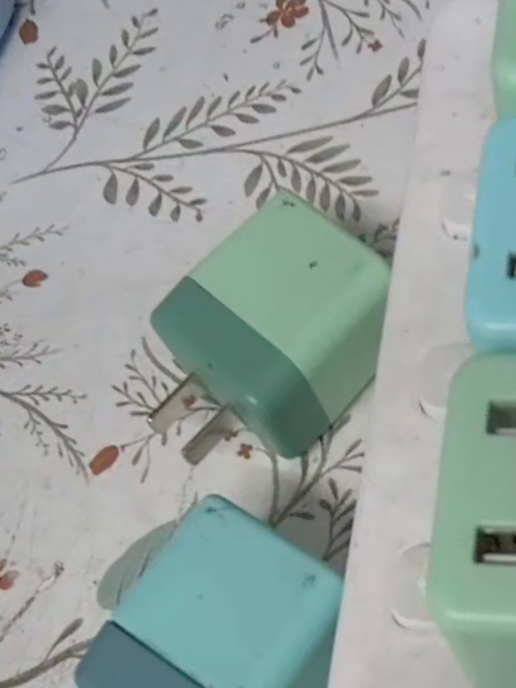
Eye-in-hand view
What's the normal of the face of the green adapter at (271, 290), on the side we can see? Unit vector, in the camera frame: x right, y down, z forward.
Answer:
x=-0.34, y=-0.54, z=-0.77
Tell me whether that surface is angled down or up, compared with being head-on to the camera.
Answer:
Up
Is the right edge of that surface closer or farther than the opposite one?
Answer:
Closer
